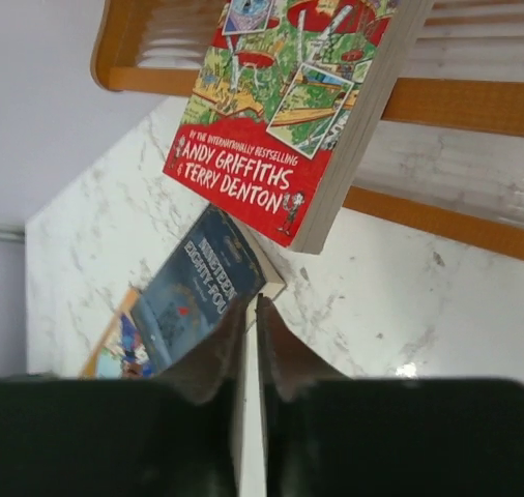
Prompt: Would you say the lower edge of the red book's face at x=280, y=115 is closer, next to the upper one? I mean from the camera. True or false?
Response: true

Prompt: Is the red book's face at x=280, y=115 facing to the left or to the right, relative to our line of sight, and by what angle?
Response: to the left by 43°

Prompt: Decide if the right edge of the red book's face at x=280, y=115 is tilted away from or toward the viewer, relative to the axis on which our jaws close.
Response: toward the viewer

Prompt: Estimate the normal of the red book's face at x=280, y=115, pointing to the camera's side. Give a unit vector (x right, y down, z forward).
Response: (-0.67, -0.13, -0.73)

